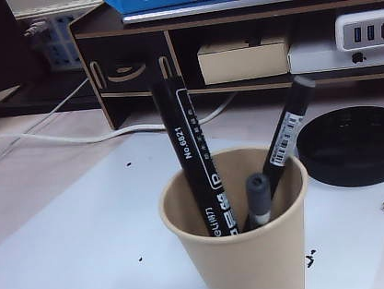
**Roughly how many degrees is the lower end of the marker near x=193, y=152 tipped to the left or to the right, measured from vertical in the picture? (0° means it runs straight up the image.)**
Right by 21 degrees.

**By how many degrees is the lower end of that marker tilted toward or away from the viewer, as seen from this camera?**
0 degrees.

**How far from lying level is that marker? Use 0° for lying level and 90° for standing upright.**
60 degrees.

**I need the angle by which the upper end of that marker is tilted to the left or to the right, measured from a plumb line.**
Left by 4 degrees.

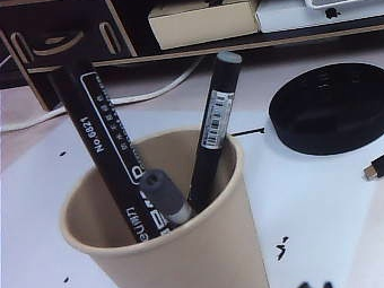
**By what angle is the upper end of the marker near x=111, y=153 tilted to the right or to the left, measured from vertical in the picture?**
Left by 24 degrees.

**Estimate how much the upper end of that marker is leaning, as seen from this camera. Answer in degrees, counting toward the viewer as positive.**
0

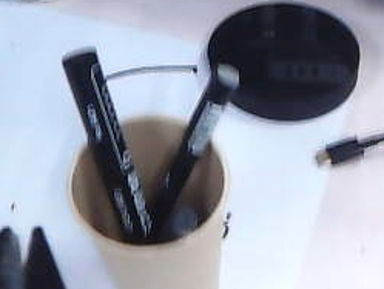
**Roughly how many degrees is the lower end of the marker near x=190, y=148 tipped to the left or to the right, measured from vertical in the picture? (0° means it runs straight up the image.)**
Left by 26 degrees.

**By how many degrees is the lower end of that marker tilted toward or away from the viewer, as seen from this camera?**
Away by 34 degrees.

